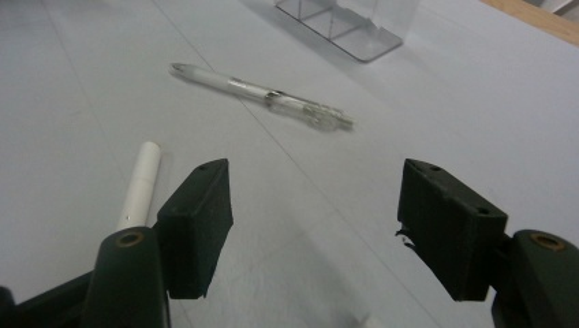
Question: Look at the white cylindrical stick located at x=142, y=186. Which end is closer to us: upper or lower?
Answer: lower

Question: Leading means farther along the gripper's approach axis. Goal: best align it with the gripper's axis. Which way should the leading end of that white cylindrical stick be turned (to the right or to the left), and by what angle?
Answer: turn it 5° right

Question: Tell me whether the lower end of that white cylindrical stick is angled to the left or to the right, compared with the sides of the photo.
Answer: left

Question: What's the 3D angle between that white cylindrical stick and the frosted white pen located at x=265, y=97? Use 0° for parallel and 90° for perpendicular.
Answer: 62°

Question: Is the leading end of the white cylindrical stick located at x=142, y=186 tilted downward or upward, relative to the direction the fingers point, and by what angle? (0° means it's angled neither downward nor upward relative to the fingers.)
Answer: 36° up

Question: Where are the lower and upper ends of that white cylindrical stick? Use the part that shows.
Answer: x=130, y=231 and x=153, y=142

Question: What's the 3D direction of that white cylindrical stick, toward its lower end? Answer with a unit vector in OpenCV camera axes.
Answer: (0.07, 0.81, -0.59)

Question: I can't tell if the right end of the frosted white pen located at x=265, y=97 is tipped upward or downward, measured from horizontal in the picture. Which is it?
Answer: down

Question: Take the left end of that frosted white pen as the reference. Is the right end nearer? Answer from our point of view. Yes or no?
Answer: yes

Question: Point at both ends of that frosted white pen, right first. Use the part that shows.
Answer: x=351, y=126 and x=172, y=65

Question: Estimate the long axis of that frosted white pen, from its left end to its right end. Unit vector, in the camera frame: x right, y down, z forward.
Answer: (0.91, 0.36, -0.20)

